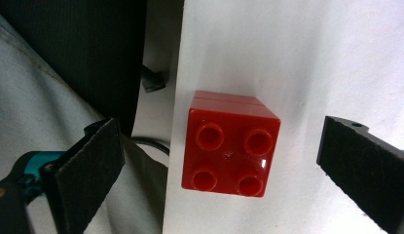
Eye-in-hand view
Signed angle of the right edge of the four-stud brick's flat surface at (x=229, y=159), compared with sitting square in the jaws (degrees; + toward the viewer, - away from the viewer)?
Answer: 0
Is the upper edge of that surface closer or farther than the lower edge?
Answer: Closer.
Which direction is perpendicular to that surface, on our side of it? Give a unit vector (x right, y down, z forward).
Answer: [0.02, 0.22, -0.98]
